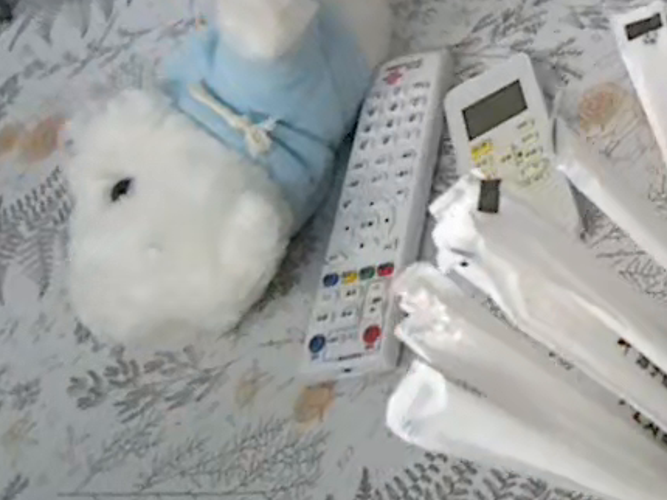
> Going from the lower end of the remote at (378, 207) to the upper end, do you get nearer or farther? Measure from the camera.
farther
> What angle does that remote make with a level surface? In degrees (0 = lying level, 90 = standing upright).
2°
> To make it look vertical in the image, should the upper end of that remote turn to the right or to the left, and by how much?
turn it left by 14°
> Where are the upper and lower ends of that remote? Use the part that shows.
(418, 45) and (334, 379)
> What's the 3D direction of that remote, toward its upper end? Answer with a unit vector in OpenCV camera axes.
(0.22, -0.87, 0.44)
